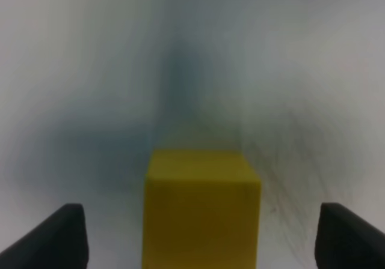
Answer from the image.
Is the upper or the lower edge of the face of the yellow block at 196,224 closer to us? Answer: upper
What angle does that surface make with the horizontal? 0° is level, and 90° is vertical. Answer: 3 deg
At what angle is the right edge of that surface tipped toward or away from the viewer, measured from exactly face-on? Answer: away by 3 deg
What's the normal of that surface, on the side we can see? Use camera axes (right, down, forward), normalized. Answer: [0.04, 0.15, -0.99]
